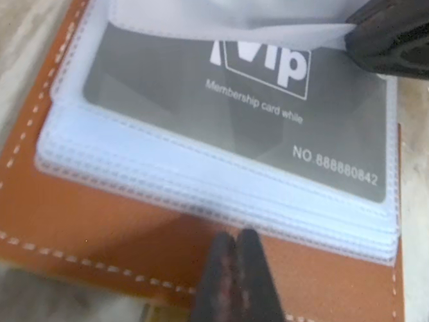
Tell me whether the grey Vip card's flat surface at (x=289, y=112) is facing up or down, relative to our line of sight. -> Up.
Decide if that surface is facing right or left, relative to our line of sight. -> Right.
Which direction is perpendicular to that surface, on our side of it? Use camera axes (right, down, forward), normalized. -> (0.35, -0.14, -0.93)
